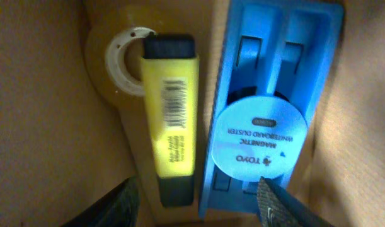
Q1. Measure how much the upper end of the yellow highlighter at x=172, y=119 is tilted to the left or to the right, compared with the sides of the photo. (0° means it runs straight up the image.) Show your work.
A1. Ends: upper x=169, y=34; lower x=175, y=206
Result: to the left by 2 deg

